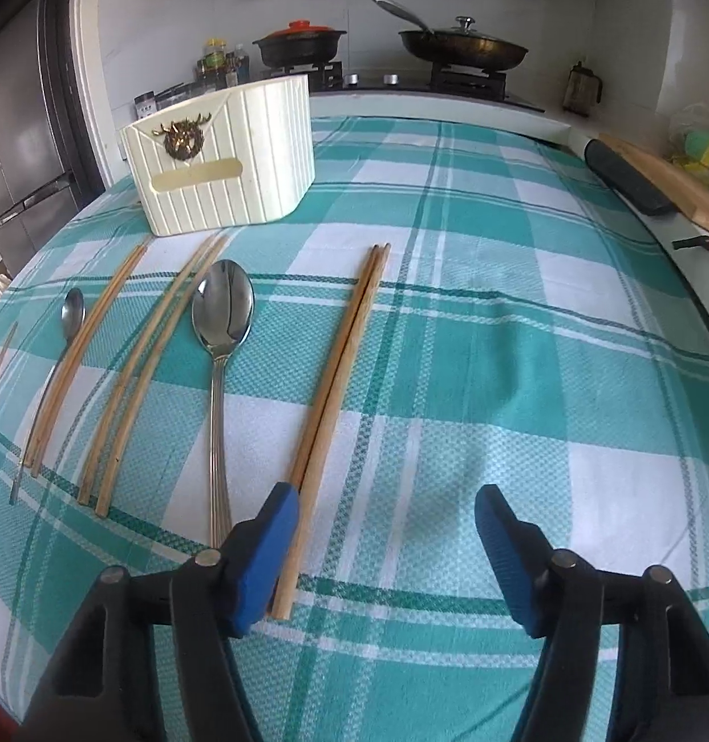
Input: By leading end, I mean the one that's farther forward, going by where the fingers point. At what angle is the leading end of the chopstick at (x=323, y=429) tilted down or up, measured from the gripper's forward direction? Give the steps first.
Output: Ends: upper (x=378, y=241); lower (x=278, y=618)
Axis, lower to upper (right, down, forward): [0.20, -0.78, 0.60]
Fingers: [0.08, -0.19, 0.98]
Result: 41° up
